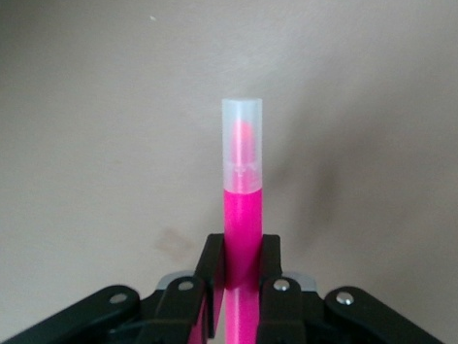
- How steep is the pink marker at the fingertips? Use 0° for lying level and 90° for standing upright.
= 9 degrees
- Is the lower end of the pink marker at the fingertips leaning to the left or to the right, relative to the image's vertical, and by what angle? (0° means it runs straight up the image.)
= 0 degrees
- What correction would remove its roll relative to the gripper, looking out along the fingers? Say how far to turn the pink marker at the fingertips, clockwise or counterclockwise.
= turn it CCW by 1 degree
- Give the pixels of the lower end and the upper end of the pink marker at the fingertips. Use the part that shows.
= (x=242, y=343) and (x=243, y=99)
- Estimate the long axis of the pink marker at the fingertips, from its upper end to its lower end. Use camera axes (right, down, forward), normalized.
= [0.00, 1.00, 0.05]
